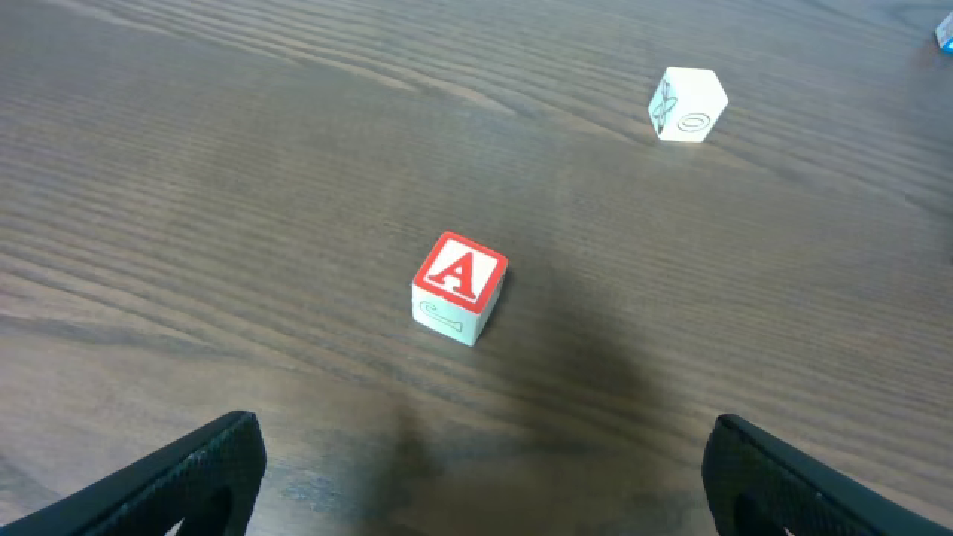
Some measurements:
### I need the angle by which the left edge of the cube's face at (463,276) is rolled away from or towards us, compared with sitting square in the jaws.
6° towards us

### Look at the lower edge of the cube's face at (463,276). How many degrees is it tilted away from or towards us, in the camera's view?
31° towards us

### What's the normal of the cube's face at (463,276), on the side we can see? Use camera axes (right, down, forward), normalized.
(0.10, -0.53, -0.85)

